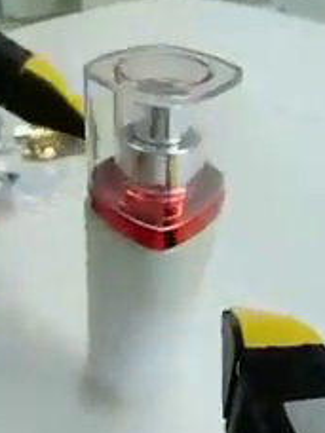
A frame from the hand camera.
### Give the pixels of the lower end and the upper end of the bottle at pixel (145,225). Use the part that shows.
(123,402) and (153,45)

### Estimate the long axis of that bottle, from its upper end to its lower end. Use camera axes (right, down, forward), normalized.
x=-0.08, y=0.84, z=0.54

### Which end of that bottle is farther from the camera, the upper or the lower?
The lower end

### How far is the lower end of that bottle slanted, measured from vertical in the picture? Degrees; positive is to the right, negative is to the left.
-5

